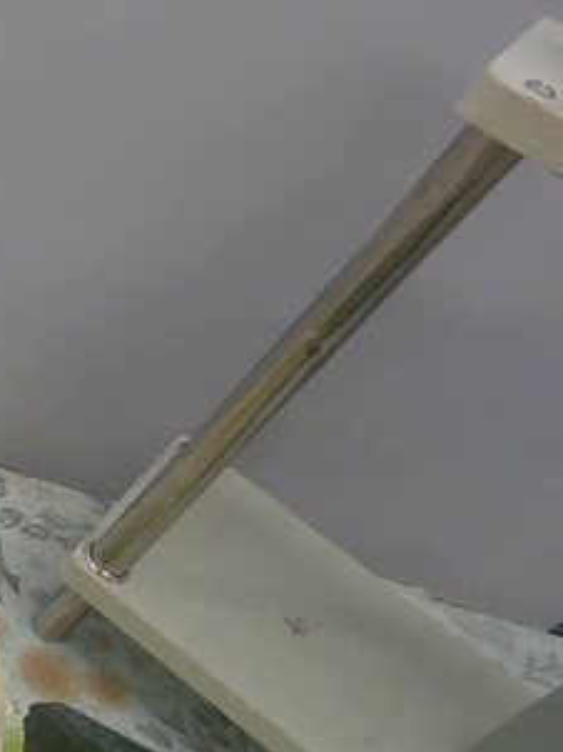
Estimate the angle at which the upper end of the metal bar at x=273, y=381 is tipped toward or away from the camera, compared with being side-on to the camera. toward by 25 deg
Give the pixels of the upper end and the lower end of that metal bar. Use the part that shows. x=498, y=141 and x=97, y=570
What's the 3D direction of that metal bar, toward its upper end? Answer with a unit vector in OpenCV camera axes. [0.59, -0.71, -0.39]
